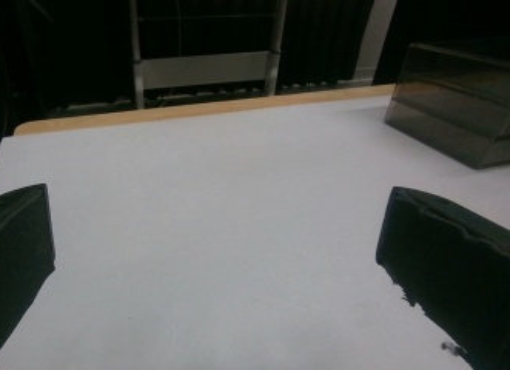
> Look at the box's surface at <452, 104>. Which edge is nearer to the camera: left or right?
the right edge
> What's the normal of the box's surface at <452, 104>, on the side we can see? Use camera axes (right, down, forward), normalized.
[-0.88, 0.16, -0.44]
